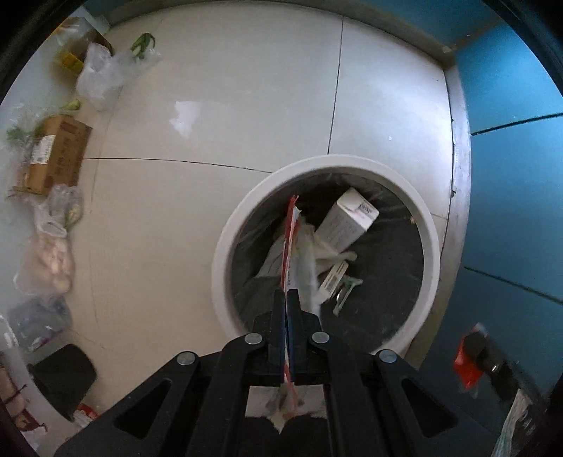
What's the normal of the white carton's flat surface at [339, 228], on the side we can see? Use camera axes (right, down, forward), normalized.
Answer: (-0.66, 0.65, -0.39)
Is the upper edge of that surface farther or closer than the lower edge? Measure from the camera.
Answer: closer
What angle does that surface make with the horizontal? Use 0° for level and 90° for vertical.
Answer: 67 degrees
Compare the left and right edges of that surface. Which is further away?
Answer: the left edge
